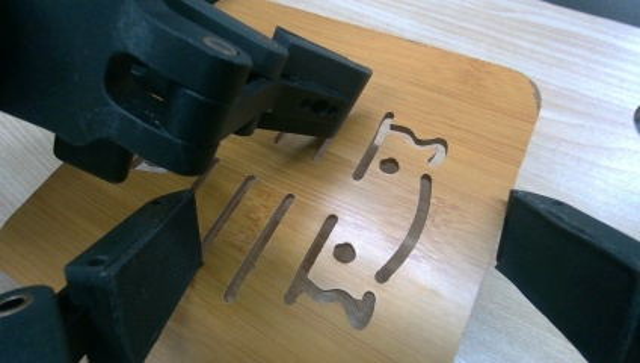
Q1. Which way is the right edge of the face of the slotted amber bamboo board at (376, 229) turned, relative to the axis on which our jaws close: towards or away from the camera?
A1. Towards.

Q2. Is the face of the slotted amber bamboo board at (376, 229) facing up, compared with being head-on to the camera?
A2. Yes.

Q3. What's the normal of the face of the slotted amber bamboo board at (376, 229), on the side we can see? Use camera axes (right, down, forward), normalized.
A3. (-0.15, -0.41, -0.90)

